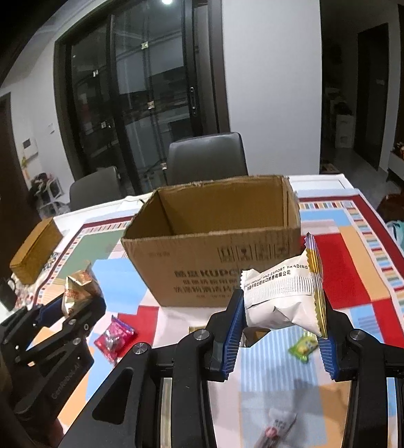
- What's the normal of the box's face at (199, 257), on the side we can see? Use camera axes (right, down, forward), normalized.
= (-0.21, 0.59, -0.78)
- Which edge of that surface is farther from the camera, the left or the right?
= left
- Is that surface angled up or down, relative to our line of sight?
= down
